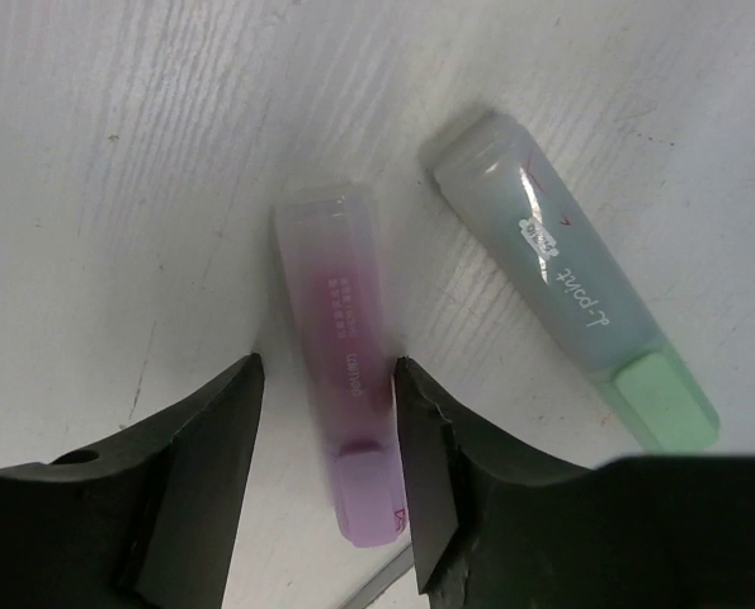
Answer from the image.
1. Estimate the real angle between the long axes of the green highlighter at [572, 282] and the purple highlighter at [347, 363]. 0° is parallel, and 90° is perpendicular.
32°
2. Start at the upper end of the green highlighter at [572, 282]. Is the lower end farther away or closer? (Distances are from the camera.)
farther away
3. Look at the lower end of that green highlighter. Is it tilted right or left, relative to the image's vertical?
right
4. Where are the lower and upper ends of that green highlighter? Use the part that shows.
[692, 452] and [465, 134]
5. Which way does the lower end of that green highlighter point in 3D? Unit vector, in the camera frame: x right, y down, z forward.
x=0.63, y=0.70, z=0.32
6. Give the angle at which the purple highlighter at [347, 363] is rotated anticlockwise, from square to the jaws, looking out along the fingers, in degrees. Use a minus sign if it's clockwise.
11
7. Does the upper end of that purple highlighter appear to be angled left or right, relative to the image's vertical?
left
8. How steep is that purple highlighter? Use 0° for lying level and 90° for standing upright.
5°
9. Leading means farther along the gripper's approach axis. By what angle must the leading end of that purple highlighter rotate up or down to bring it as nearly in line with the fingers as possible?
turn it down by 61°
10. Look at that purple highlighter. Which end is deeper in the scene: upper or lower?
lower
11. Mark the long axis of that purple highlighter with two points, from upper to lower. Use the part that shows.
[317, 193] and [380, 545]
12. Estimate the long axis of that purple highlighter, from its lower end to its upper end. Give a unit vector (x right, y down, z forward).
x=-0.14, y=-0.92, z=-0.36
